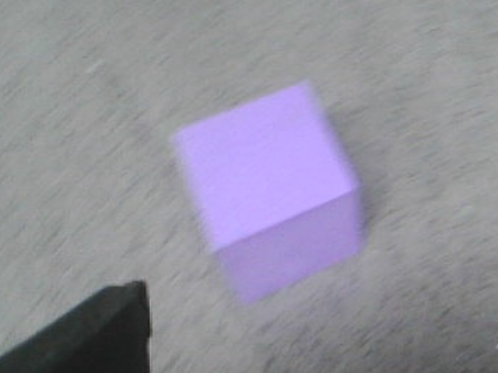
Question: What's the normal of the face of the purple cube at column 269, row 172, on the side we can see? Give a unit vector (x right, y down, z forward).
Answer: (-0.21, -0.49, -0.85)

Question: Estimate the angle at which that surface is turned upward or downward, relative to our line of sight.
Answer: 31 degrees upward

